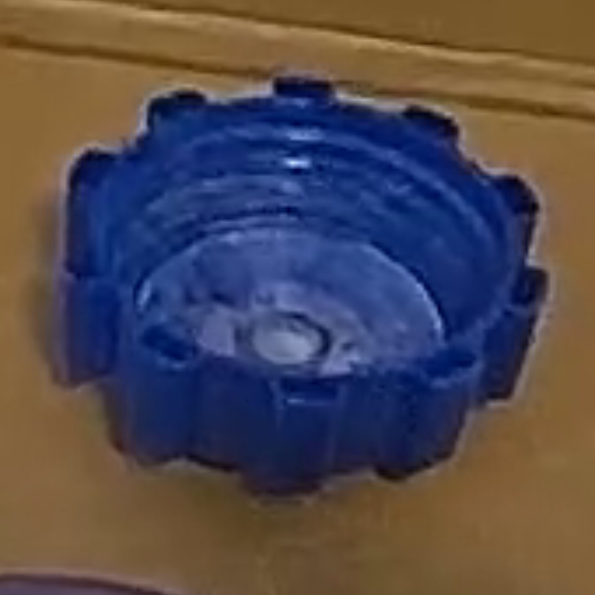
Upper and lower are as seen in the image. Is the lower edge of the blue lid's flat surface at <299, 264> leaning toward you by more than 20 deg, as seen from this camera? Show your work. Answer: Normal (right, down, forward): x=0.13, y=-0.67, z=-0.73
Result: yes
